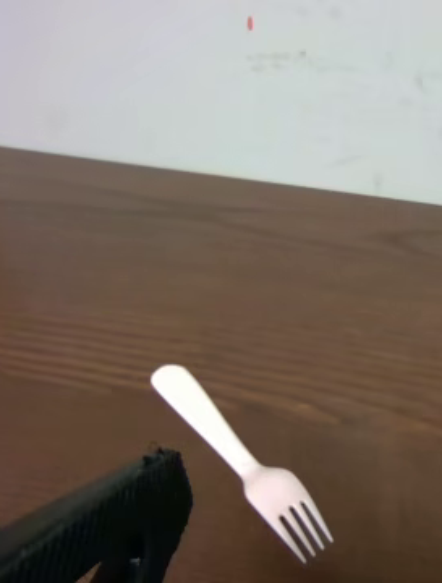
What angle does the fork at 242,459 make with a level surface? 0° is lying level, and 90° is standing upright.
2 degrees
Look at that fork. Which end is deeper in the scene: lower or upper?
the upper end
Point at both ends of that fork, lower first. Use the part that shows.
325,549 and 159,369
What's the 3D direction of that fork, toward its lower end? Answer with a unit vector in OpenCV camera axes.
[0.49, 0.42, -0.77]
